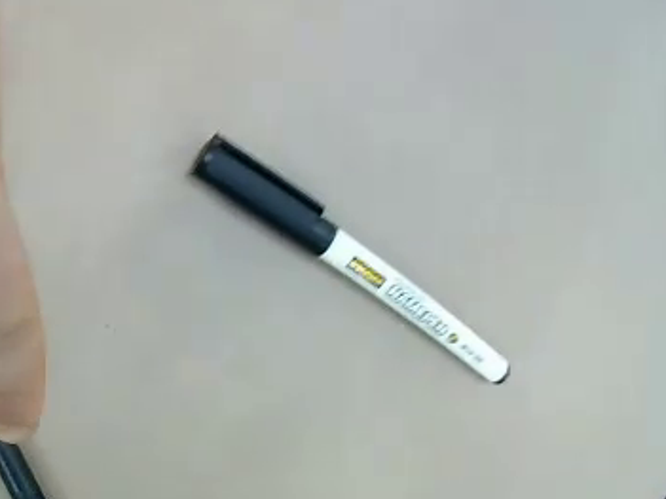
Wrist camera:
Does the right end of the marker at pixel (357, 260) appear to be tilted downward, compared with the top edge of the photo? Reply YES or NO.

YES

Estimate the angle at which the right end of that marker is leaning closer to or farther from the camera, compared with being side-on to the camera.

farther from the camera by 24°

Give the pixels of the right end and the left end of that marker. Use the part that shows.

(506, 378) and (199, 153)

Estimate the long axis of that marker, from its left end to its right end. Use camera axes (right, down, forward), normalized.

[0.77, 0.54, 0.34]

